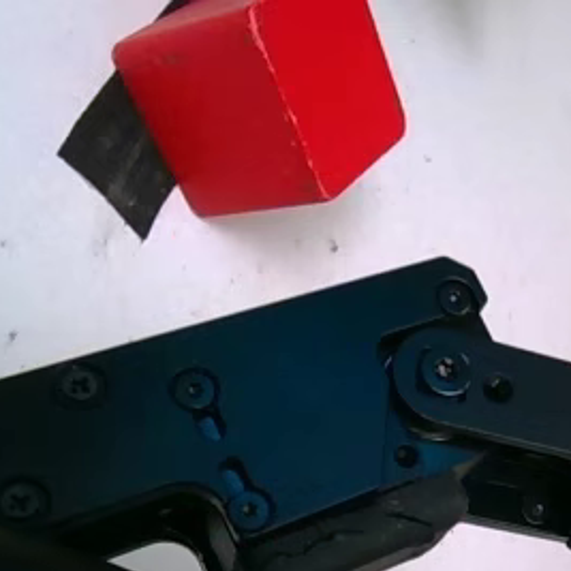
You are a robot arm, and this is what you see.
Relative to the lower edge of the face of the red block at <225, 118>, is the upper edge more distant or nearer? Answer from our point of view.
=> Nearer.
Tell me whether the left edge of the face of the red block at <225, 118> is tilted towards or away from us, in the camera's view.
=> Away.
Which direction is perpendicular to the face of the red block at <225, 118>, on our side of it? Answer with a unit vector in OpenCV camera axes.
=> (-0.52, 0.54, -0.66)
